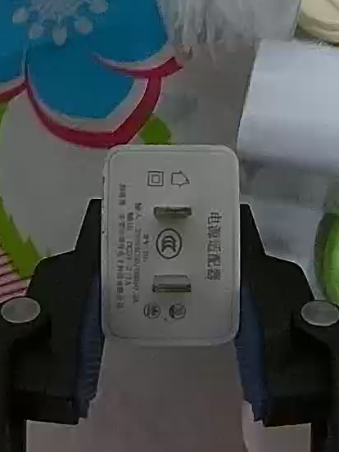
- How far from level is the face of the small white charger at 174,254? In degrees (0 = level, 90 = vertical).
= 3°.
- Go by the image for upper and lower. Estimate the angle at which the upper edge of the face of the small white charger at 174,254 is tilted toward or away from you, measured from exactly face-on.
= Toward by 6°.
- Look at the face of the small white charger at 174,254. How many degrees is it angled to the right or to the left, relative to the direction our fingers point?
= Left by 3°.
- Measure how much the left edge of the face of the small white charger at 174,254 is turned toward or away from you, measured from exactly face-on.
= Away by 1°.
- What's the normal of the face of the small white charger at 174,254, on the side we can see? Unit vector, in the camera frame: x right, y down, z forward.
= (-0.02, 0.05, -1.00)
